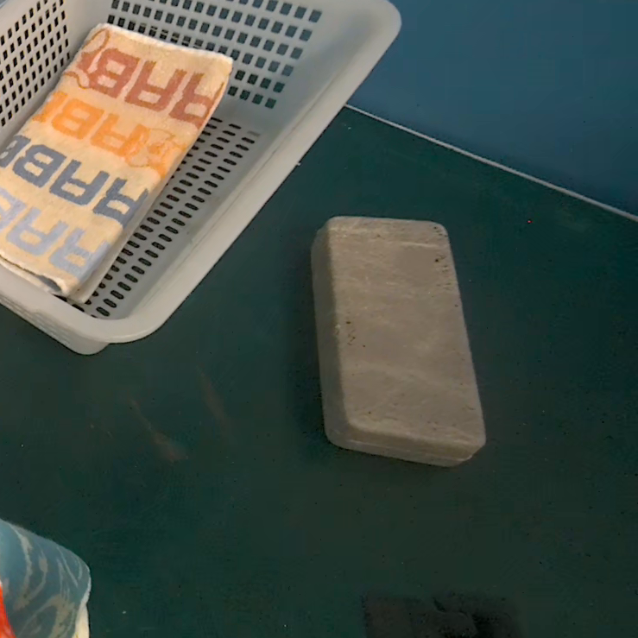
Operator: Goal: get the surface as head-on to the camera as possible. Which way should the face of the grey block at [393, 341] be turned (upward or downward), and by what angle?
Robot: turn it downward by 32°
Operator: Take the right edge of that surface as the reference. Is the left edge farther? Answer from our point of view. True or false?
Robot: false
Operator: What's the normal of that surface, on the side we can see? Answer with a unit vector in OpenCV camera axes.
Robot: x=0.33, y=-0.51, z=-0.79
